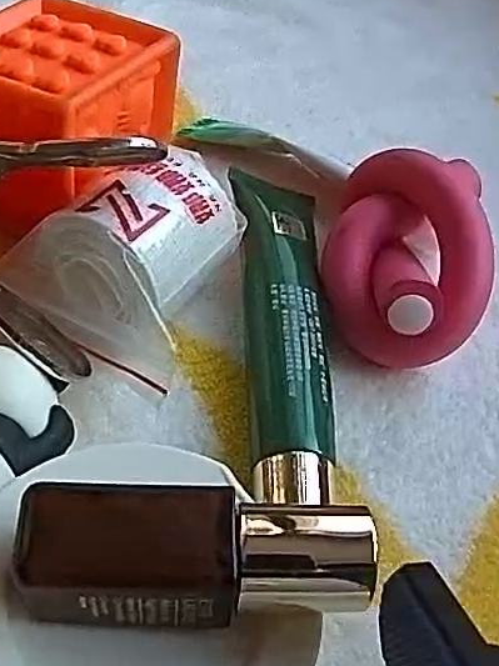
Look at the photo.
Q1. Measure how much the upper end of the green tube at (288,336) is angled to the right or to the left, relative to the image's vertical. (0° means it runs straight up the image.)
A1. left by 3°

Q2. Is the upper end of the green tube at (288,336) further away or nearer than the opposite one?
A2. further away

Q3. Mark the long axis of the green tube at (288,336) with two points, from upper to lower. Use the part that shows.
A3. (277,166) and (295,506)

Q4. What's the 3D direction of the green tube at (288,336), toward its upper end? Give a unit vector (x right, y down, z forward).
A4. (-0.01, -0.75, 0.66)

